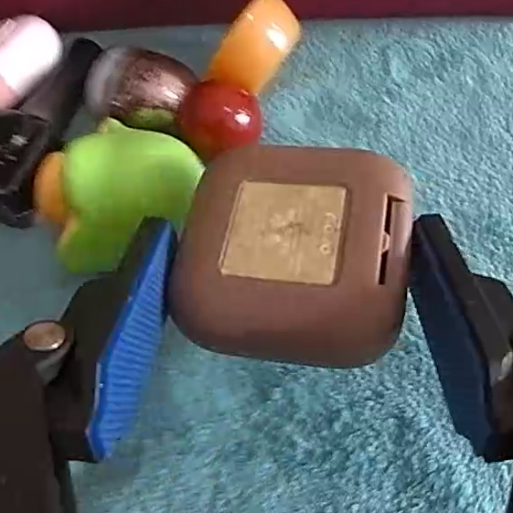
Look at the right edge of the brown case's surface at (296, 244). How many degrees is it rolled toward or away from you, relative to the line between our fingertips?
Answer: 8 deg toward
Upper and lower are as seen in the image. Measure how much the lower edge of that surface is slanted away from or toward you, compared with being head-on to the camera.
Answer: 24 deg toward
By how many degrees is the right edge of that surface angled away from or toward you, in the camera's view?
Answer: 8 deg toward
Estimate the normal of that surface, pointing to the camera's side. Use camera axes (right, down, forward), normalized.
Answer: [-0.19, -0.39, -0.90]
